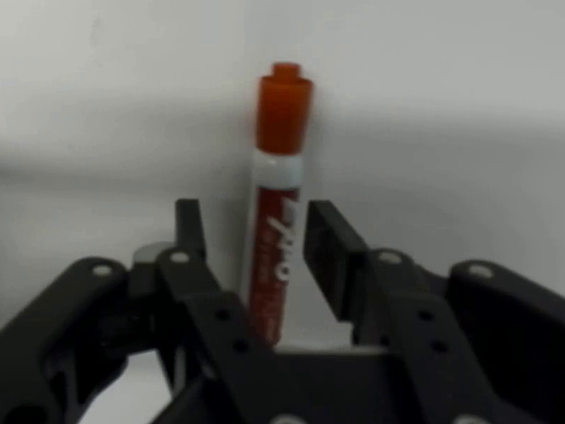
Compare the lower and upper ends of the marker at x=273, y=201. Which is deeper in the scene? the lower end
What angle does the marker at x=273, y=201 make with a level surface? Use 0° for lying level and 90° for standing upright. 5 degrees
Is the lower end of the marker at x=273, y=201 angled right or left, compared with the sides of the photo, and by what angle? left by 6 degrees
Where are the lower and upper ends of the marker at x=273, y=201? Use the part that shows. x=258, y=342 and x=288, y=62
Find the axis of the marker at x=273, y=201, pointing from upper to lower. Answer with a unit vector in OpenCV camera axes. (-0.11, 0.94, 0.31)
